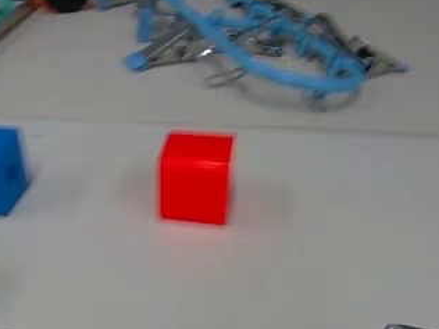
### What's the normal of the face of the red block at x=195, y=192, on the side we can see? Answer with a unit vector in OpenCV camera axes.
[-0.07, 0.41, -0.91]

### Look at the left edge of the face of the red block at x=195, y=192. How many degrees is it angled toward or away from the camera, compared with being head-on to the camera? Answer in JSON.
{"direction": "away", "degrees": 7}

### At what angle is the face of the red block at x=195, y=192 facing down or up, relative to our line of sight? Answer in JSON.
{"direction": "down", "degrees": 27}

